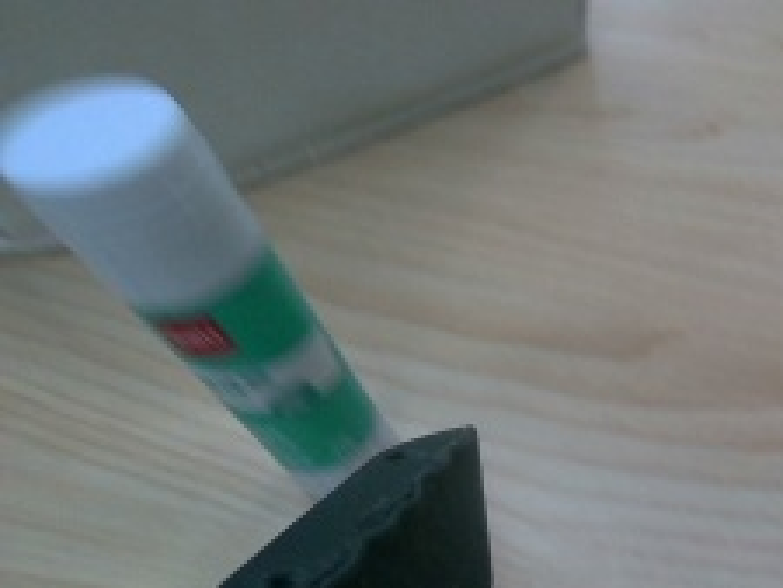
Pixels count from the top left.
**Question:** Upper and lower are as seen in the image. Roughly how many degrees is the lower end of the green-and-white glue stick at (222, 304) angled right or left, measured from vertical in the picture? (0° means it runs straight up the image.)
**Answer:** right by 38°

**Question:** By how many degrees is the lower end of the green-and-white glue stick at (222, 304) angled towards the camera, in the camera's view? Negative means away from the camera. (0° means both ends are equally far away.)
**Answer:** -37

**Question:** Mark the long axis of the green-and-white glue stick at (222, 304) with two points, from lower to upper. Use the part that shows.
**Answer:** (355, 473) and (50, 89)

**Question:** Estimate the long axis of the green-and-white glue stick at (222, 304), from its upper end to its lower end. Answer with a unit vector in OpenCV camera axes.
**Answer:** [0.33, 0.71, 0.62]

